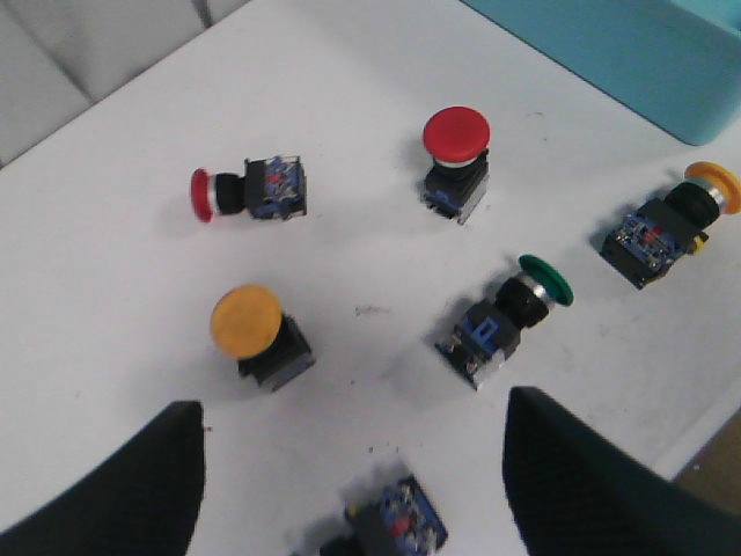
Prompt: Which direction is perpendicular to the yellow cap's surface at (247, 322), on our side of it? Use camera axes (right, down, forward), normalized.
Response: x=-0.10, y=-0.32, z=-0.94

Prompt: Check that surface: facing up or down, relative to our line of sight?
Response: up

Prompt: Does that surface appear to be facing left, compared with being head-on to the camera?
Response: yes

